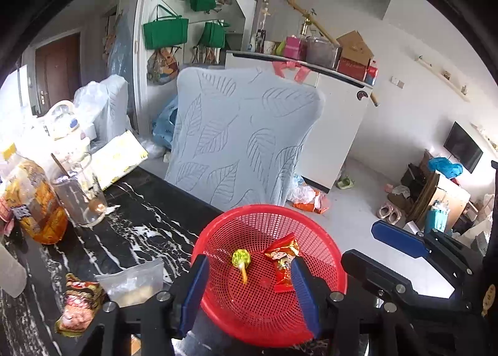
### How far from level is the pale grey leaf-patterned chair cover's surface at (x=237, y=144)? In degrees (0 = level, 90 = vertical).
65 degrees.

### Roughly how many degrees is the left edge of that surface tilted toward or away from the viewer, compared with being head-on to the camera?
Away by 22 degrees.

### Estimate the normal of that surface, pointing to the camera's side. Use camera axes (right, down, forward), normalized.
x=-0.31, y=0.12, z=-0.94

